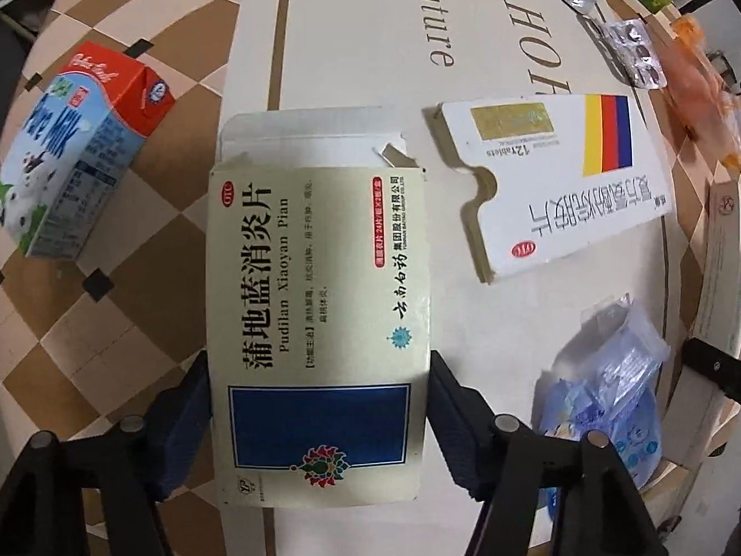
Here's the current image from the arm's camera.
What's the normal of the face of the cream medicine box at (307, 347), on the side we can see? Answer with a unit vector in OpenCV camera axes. (0.17, -0.03, -0.99)
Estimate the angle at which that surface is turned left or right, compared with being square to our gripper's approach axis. 0°
